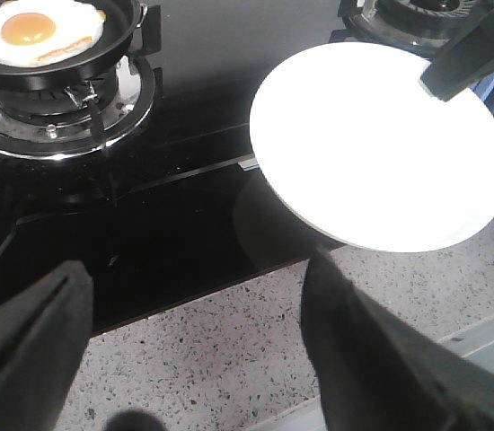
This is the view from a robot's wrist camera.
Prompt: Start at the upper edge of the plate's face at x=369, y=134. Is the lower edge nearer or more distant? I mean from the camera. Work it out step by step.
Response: Normal (right, down, forward): x=0.09, y=-0.48, z=-0.87
Result: Nearer

